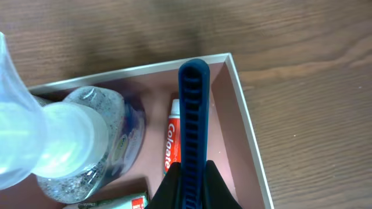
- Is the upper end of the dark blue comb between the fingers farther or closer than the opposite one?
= closer
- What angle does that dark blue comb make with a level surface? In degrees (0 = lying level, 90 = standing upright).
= 30°
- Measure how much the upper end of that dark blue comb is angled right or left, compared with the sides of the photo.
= 1° right
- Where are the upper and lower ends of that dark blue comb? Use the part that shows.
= (194,59) and (192,208)
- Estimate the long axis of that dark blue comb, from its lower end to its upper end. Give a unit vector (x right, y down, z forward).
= x=-0.01, y=-0.94, z=-0.33
